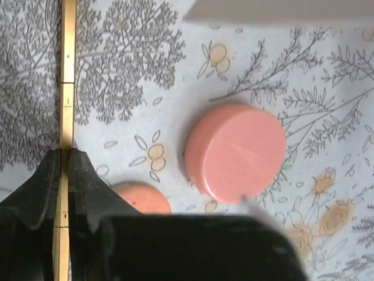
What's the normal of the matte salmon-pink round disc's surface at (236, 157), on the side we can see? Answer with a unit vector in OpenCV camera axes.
[0.55, 0.31, -0.77]

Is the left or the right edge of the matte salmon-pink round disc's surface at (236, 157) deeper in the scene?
the right edge

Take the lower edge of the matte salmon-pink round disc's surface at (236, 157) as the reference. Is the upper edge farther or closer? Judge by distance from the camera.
closer

